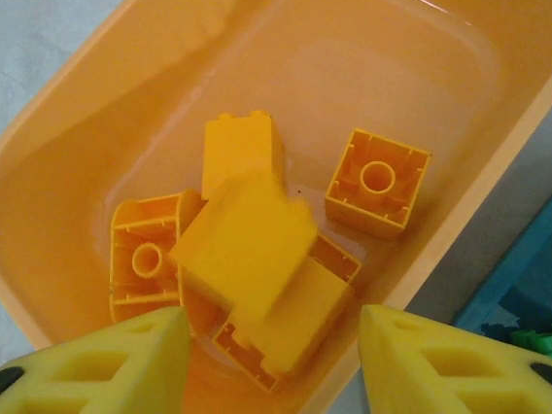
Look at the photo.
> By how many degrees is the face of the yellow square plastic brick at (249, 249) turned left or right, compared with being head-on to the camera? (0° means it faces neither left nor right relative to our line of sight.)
5 deg left
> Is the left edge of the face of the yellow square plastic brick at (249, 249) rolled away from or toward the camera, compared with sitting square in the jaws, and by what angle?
1 deg away
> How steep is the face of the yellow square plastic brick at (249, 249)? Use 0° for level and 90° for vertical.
10 deg
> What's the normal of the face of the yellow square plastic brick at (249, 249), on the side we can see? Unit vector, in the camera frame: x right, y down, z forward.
(-0.01, -0.18, -0.98)
